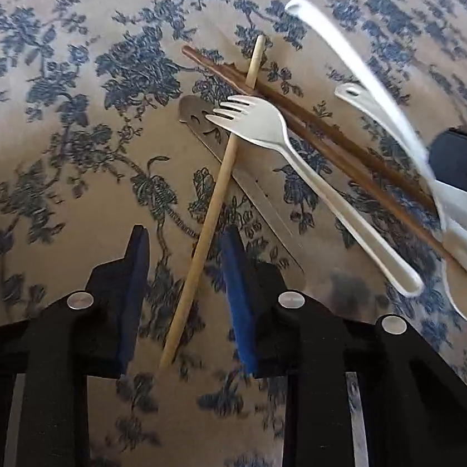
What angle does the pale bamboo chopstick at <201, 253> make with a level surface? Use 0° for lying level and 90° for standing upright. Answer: 3°.
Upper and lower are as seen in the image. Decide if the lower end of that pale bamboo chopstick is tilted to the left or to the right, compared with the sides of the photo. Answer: Left.
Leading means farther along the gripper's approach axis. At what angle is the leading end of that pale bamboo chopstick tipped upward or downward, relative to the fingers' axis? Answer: 47° up.
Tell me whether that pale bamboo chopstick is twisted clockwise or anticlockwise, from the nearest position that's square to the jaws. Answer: Clockwise.
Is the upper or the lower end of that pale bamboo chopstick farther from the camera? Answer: Upper.
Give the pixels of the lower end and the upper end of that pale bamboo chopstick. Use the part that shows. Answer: <162, 369> and <235, 135>
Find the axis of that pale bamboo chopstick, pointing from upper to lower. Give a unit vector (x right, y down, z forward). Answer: [-0.25, 0.93, -0.27]
